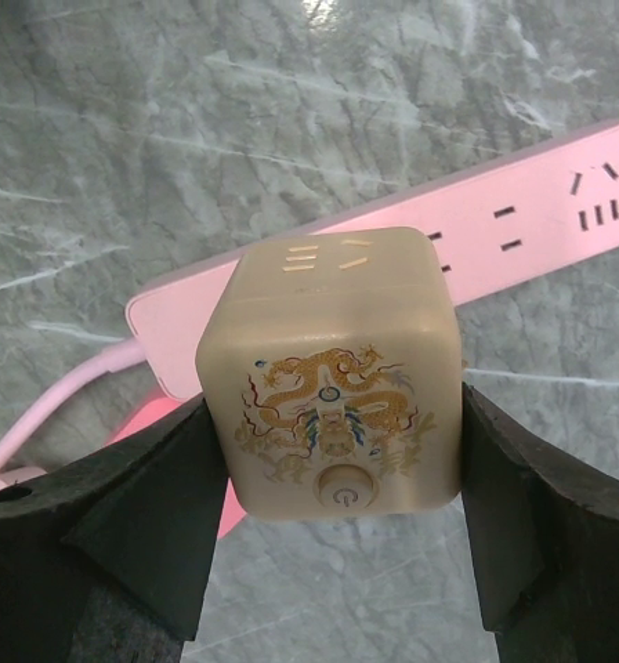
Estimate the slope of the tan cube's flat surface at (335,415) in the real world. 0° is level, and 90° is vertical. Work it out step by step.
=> Normal (right, down, forward): (-0.08, 0.46, -0.89)
Up: (0.08, 0.37, -0.92)
Result: 11°
